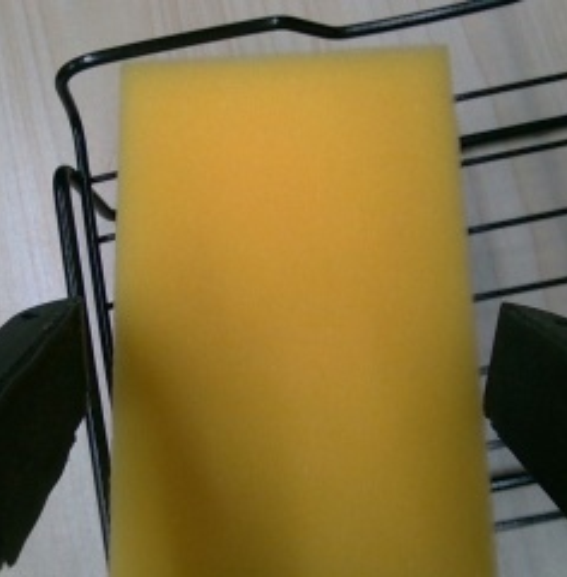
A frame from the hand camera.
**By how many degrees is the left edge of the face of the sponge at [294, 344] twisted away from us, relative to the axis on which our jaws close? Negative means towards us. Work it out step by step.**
Normal (right, down, forward): x=0.04, y=-0.18, z=-0.98
Line between the fingertips: x=1.00, y=0.01, z=0.10
Result: 3

